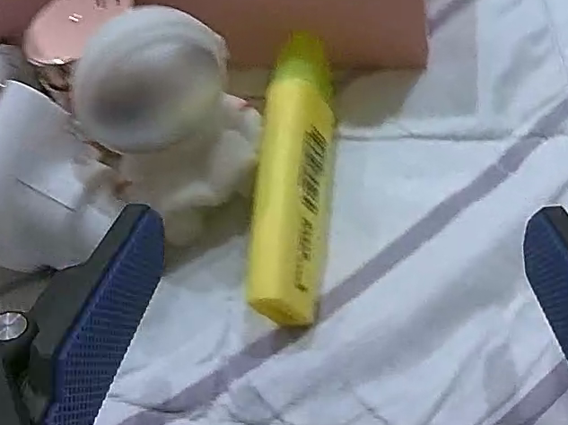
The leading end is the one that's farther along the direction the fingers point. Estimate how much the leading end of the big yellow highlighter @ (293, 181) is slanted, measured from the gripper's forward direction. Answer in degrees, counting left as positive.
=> -2
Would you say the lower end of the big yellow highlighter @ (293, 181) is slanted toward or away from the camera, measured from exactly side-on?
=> Toward.
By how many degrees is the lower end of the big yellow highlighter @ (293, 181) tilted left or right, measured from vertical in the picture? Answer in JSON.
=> {"direction": "left", "degrees": 5}
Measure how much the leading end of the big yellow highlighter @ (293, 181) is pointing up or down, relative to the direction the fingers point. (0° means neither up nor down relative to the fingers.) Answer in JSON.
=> {"direction": "up", "degrees": 33}
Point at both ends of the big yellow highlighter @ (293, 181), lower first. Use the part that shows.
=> (280, 327) and (308, 33)
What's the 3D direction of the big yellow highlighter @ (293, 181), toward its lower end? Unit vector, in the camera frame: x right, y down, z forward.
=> [-0.09, 0.89, -0.45]
